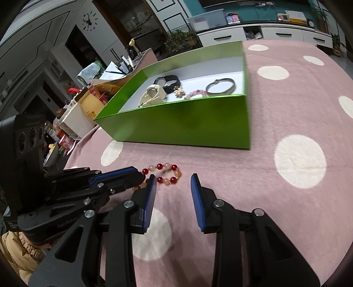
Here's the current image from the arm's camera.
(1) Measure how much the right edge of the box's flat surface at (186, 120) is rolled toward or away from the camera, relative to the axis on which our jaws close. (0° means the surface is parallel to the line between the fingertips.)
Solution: Toward by 21 degrees
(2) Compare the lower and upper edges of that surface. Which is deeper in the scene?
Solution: Lower
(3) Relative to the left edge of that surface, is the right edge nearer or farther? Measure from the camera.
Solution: Nearer
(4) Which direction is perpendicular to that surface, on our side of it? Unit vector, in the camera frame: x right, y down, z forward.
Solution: (-0.35, 0.81, -0.47)
